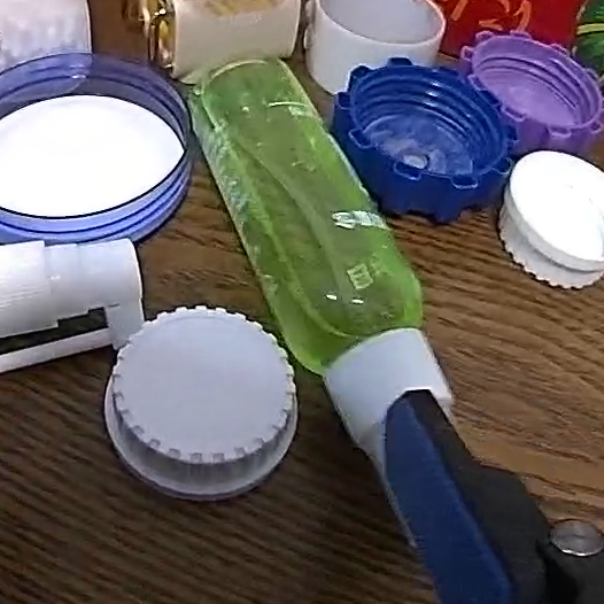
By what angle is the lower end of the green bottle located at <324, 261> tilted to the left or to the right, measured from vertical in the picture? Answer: 25° right
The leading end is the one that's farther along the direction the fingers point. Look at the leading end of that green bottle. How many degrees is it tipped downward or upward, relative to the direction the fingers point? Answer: 34° up
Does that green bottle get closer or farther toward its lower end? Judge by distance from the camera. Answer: Closer
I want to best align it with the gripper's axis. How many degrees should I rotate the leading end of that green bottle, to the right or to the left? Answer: Turn it 17° right
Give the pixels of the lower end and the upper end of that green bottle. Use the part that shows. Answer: <413, 460> and <229, 65>
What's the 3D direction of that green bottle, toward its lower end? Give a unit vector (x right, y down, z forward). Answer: x=0.34, y=0.81, z=-0.48
